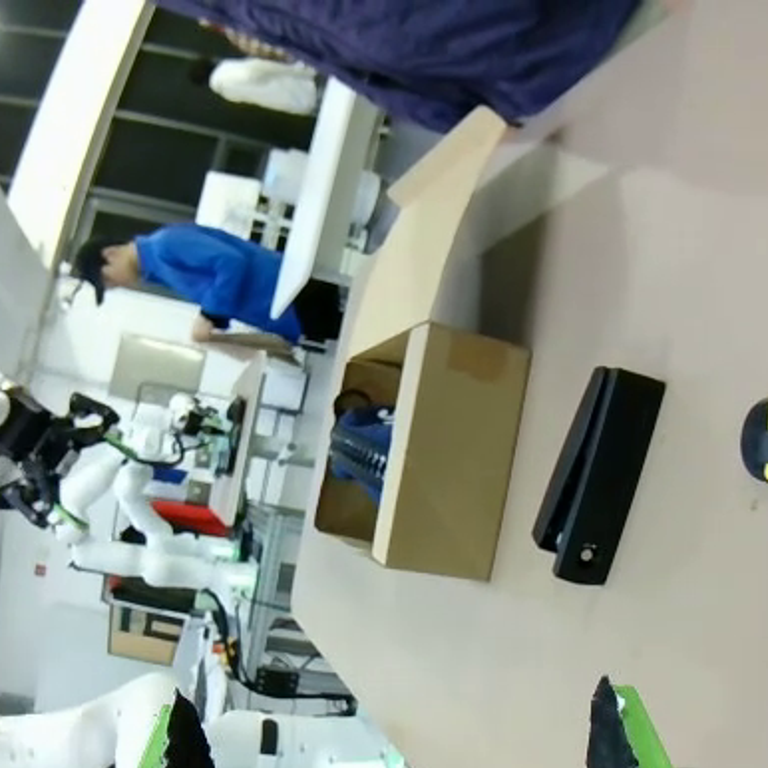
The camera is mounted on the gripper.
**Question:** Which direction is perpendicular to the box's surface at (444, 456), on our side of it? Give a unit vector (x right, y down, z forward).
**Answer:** x=0.30, y=-0.08, z=-0.95

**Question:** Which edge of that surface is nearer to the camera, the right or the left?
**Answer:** The left edge.

